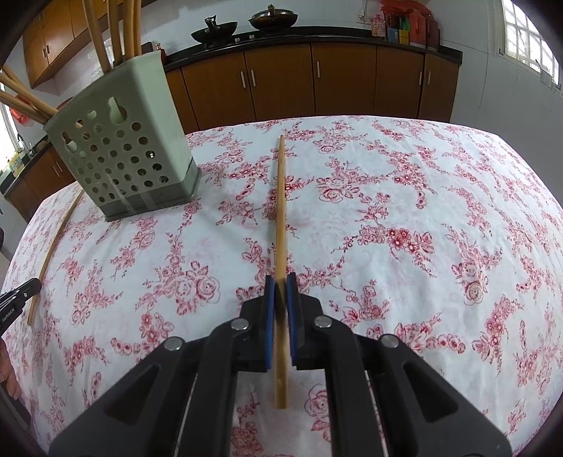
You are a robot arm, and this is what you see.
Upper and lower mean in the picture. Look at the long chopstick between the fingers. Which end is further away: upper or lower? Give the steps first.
Ends: upper (281, 135); lower (281, 408)
Axis, lower to upper (right, down, forward): [0.00, -0.77, 0.63]
Result: The upper end
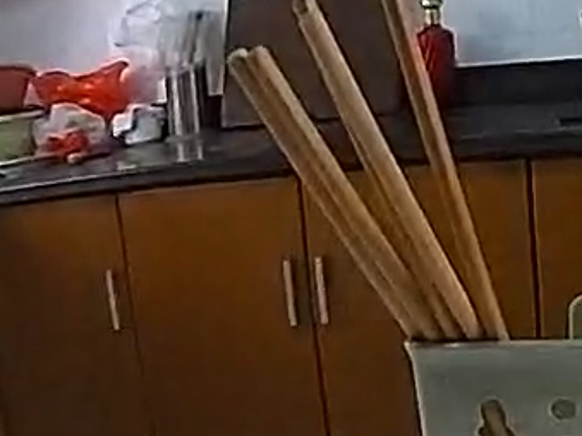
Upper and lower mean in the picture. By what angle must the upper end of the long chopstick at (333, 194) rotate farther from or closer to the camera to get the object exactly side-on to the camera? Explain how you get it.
Ends: upper (242, 44); lower (429, 342)
Axis, lower to upper (right, down, forward): [-0.54, -0.79, -0.30]
Result: Turn it farther from the camera by 18 degrees
